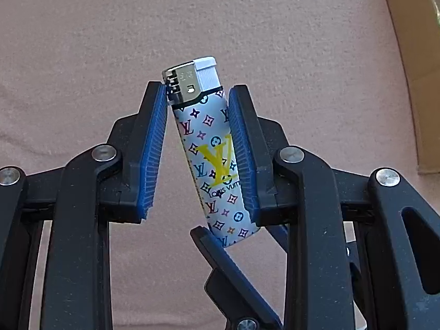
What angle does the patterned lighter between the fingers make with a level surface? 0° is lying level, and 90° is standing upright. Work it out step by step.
Ends: lower (231, 245); upper (190, 60)
Axis, upper to lower (right, down, forward): x=0.20, y=0.93, z=0.30
Up: x=0.32, y=0.02, z=-0.95
Result: 11°
